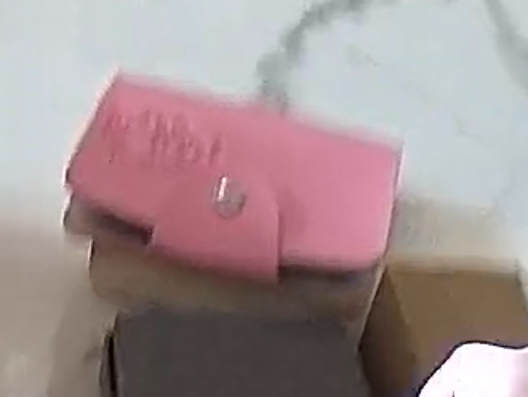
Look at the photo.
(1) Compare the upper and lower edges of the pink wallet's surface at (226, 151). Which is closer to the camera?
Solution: The lower edge
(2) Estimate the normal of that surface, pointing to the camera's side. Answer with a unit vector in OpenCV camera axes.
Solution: x=0.20, y=-0.74, z=-0.64
